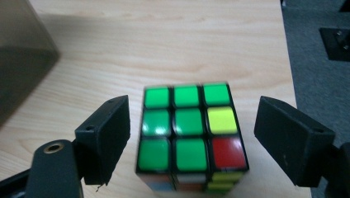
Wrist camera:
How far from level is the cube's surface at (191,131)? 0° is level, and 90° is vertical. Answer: 0°.
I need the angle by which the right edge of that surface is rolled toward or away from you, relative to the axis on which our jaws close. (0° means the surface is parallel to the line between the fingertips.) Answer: 5° toward me.
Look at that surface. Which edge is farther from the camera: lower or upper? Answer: The upper edge.
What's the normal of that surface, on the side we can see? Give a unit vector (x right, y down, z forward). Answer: [-0.08, -0.58, -0.81]
